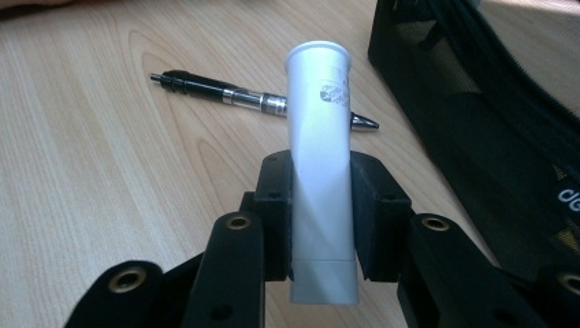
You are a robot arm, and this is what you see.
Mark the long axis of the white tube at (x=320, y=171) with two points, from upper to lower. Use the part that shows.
(x=313, y=41) and (x=326, y=303)
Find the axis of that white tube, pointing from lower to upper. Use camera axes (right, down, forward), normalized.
[-0.02, -0.96, 0.29]
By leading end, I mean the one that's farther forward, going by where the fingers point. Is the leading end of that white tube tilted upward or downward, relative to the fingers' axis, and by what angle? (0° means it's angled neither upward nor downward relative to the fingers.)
upward by 55°
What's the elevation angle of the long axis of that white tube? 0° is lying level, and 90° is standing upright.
13°
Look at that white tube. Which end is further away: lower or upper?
the upper end
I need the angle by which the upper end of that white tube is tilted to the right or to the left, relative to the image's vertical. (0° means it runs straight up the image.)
to the left by 3°
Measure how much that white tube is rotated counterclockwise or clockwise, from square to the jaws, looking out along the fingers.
counterclockwise by 1°
